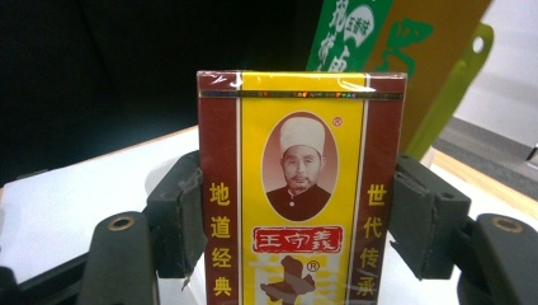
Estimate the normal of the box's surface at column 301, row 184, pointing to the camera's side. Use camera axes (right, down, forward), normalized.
x=0.01, y=0.24, z=-0.97
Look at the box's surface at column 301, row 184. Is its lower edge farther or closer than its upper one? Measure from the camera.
Farther.
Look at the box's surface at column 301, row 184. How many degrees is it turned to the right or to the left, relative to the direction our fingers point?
0 deg.
